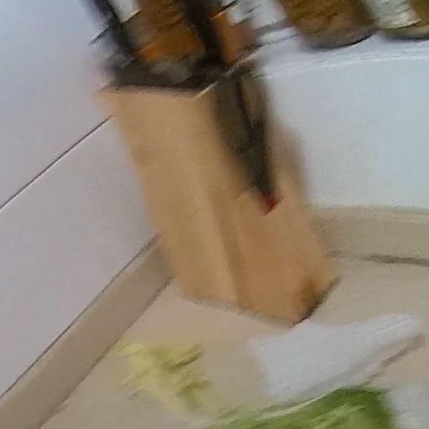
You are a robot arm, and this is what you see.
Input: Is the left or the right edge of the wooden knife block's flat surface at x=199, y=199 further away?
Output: Left.
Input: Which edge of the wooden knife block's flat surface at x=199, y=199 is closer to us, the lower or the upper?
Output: Upper.
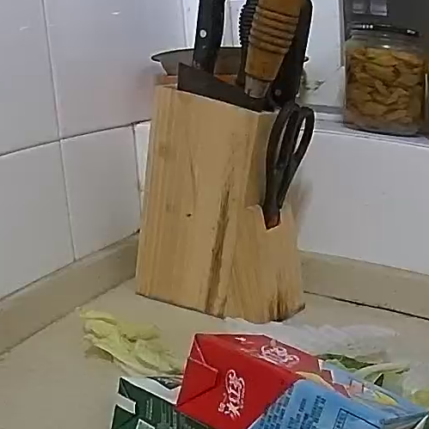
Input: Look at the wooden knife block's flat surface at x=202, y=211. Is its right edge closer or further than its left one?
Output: Closer.
